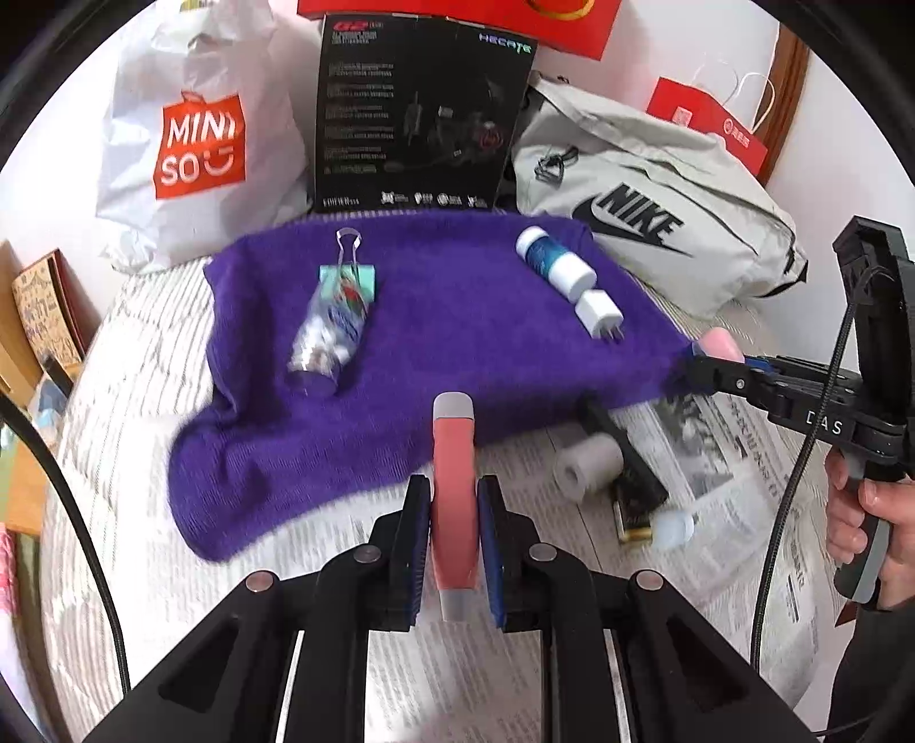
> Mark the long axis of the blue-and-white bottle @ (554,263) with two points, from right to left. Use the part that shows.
(589,291) and (519,236)
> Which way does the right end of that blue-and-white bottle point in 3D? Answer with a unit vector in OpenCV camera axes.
(0.54, 0.69, -0.48)
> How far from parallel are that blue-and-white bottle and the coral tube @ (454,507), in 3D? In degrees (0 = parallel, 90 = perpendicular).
33 degrees
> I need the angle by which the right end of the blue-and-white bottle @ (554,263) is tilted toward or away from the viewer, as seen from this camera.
31 degrees toward
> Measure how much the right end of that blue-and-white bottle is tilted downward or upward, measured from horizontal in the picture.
38 degrees down
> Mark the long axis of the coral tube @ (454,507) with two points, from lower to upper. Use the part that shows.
(454,621) and (454,392)
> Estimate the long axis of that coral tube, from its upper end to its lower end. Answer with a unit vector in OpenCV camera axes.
(0.01, 0.84, -0.55)
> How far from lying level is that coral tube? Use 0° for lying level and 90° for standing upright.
7 degrees
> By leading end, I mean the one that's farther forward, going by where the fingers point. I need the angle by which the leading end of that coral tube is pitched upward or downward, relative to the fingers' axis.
45 degrees up
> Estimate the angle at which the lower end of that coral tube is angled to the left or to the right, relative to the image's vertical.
0 degrees
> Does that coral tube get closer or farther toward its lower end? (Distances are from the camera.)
closer
